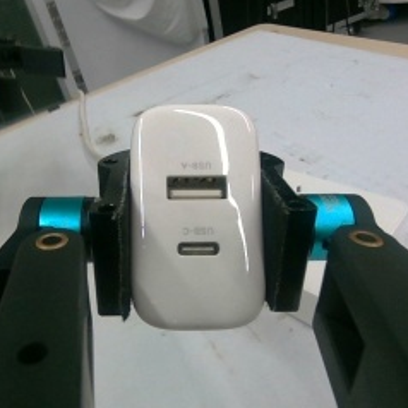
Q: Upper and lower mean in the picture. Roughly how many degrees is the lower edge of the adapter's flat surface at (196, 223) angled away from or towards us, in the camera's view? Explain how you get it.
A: Normal (right, down, forward): [0.09, -0.08, -0.99]
Result: 2 degrees towards.
